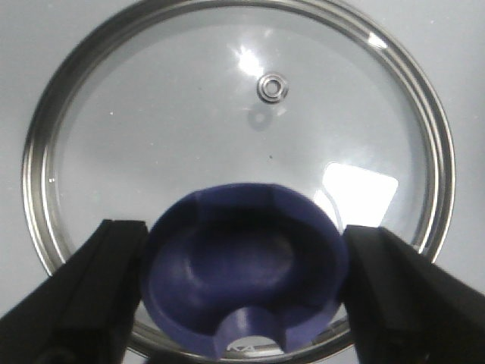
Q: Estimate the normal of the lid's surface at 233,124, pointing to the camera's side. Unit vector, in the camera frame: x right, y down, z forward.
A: x=0.03, y=0.36, z=-0.93
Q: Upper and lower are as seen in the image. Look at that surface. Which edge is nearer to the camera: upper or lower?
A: the upper edge
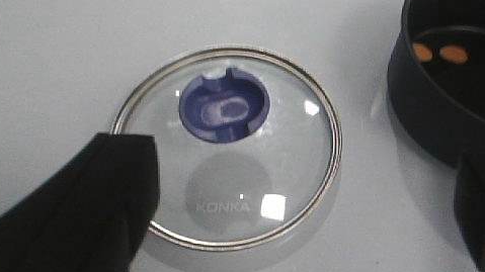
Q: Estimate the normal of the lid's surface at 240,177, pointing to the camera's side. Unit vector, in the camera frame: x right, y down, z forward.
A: x=-0.03, y=-0.45, z=-0.89
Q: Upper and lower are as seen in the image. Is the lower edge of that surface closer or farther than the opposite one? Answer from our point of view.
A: closer
